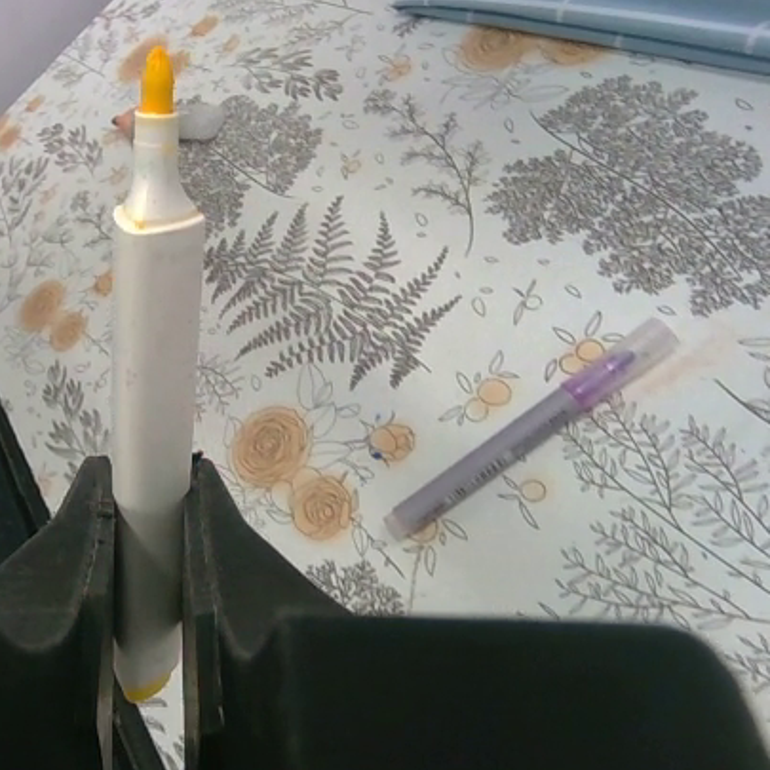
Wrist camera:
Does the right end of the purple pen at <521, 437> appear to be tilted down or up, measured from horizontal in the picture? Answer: Up.
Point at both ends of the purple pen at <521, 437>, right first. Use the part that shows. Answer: <669, 331> and <389, 530>
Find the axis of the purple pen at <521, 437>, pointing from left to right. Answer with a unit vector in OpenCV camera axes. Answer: x=0.78, y=-0.62, z=-0.01
